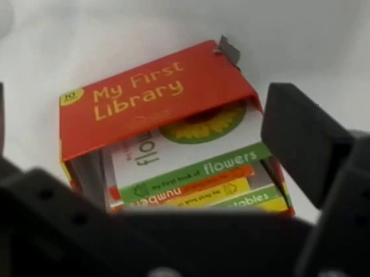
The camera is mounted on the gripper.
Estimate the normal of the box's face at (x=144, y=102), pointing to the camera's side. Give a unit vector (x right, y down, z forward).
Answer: [-0.28, -0.79, -0.55]
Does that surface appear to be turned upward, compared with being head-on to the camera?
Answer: yes
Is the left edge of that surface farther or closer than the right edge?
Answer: farther
